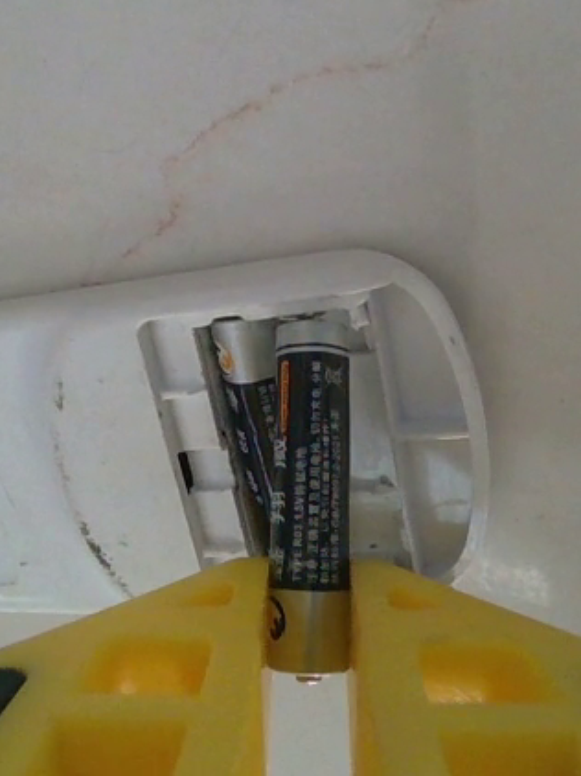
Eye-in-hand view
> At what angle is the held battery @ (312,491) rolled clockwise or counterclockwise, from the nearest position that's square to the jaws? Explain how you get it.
Ends: upper (317,320); lower (308,677)
Axis, lower to upper (right, down, forward): (0.03, -0.99, 0.16)
Fingers: (0.02, -0.51, 0.86)
Result: CW by 2°.
